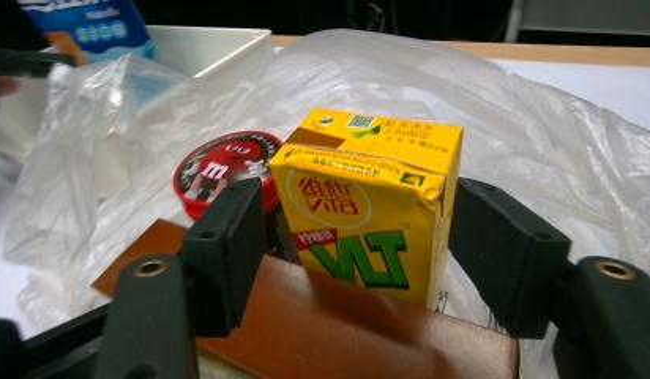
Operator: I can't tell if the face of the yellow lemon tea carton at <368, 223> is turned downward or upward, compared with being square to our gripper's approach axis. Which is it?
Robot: Downward
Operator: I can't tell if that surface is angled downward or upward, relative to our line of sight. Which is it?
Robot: Downward
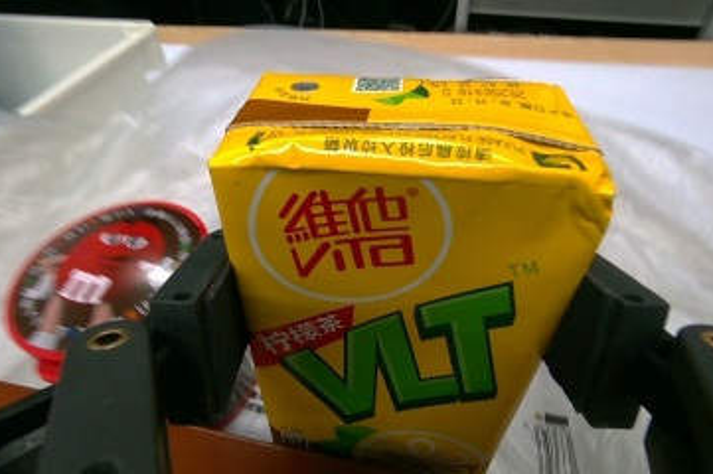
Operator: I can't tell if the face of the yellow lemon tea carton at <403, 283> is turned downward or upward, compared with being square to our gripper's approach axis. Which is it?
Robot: Downward
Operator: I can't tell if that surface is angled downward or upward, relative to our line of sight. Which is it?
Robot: Downward
